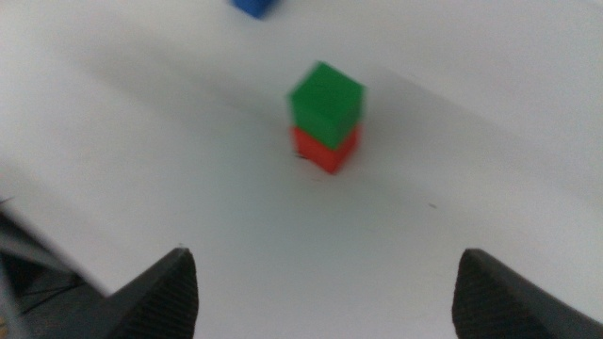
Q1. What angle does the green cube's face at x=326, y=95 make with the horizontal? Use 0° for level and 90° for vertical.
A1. 4 deg

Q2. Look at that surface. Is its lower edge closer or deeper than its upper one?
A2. closer

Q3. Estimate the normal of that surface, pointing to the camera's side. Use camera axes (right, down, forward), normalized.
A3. (-0.07, -0.35, -0.93)

